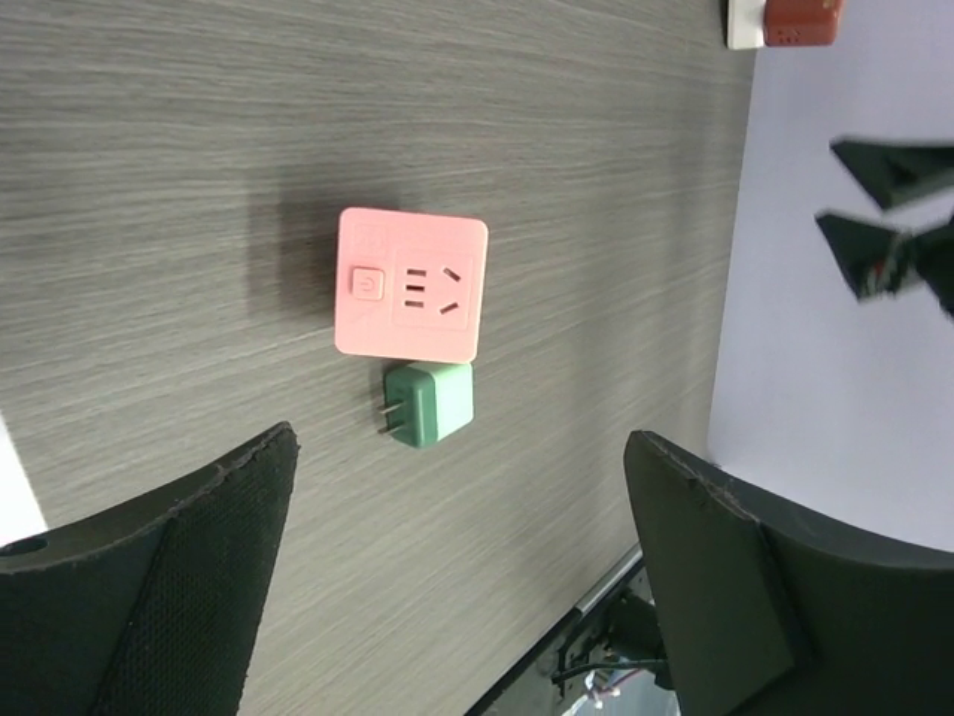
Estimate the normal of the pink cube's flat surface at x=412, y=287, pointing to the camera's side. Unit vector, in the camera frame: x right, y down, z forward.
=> (0.02, 0.20, -0.98)
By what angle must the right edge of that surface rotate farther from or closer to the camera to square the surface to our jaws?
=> turn it closer to the camera by 1 degree
